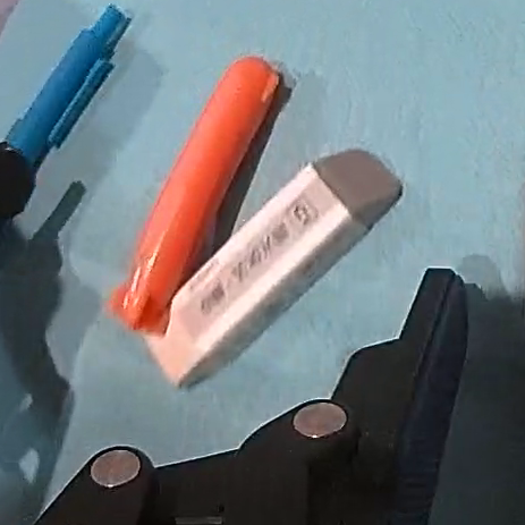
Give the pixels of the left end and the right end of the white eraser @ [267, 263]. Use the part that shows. [161, 369] and [377, 157]
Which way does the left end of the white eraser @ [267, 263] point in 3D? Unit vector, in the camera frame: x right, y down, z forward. (-0.71, 0.68, 0.21)
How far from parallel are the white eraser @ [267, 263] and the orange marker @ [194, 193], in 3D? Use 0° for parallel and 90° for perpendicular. 29°
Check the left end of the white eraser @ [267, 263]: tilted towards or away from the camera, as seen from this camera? away
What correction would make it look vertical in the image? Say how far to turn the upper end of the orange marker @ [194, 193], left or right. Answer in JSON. {"turn": "left", "degrees": 26}
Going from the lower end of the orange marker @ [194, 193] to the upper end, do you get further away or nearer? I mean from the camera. further away
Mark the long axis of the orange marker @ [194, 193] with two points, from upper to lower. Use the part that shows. [263, 60] and [134, 329]
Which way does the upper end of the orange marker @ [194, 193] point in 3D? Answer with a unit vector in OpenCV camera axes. (0.41, -0.90, 0.13)
